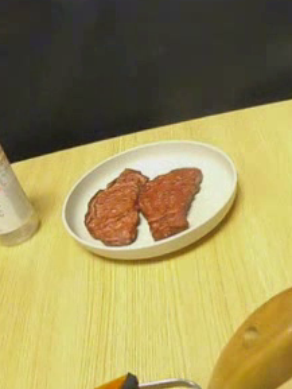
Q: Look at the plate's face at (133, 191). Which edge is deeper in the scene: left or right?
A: The left edge.
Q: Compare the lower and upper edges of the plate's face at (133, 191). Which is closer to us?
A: The lower edge.
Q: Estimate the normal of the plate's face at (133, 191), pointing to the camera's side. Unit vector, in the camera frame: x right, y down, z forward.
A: x=-0.30, y=-0.75, z=-0.59
